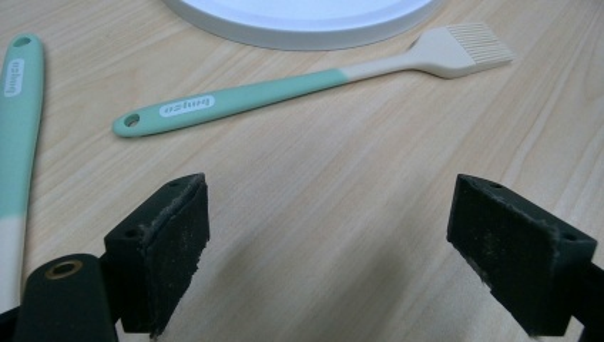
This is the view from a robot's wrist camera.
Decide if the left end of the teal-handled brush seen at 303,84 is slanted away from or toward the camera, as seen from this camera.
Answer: toward
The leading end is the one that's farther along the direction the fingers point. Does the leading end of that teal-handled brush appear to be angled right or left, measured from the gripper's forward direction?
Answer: right
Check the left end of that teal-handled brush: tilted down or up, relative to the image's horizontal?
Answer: down
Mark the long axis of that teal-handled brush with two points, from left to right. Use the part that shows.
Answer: 113,129 and 511,36
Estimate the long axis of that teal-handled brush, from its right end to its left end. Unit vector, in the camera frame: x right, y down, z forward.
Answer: [-0.94, 0.27, -0.19]
